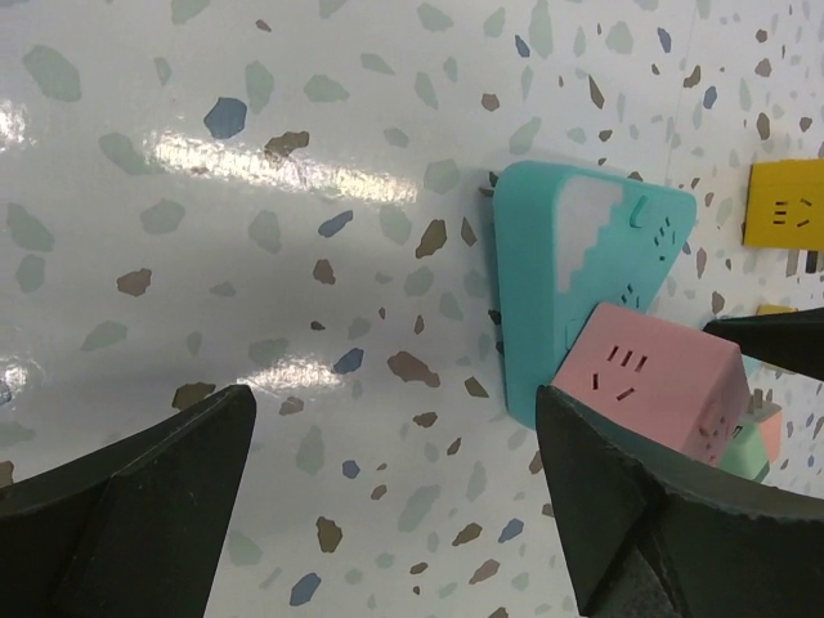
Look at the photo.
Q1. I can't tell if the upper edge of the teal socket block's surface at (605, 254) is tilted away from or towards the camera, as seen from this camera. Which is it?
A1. Towards

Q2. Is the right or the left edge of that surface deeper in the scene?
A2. Right

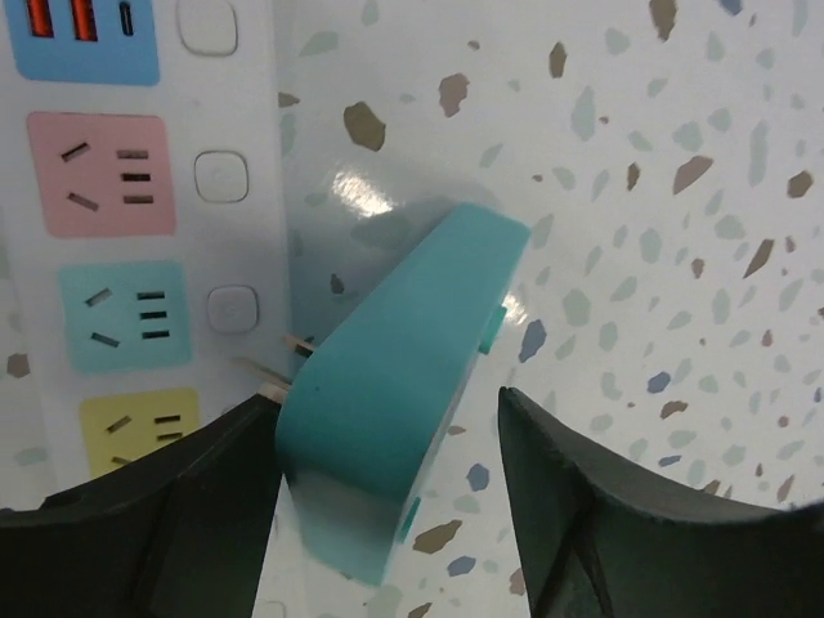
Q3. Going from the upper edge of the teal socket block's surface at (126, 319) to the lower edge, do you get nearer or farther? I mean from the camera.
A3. Farther

